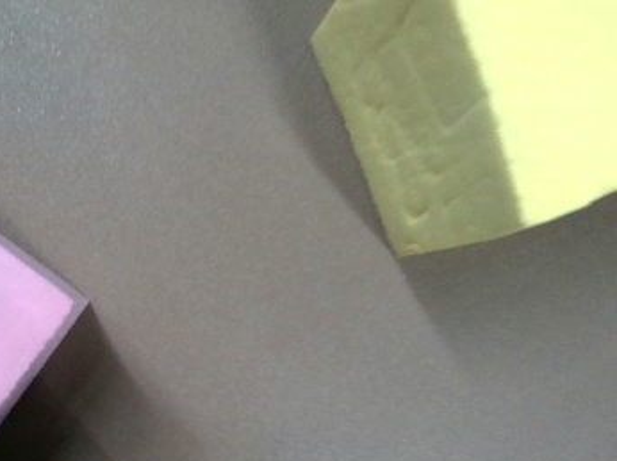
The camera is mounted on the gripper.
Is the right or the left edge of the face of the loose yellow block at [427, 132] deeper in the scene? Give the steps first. Normal (right, down, forward): x=-0.89, y=0.38, z=-0.26
Result: left
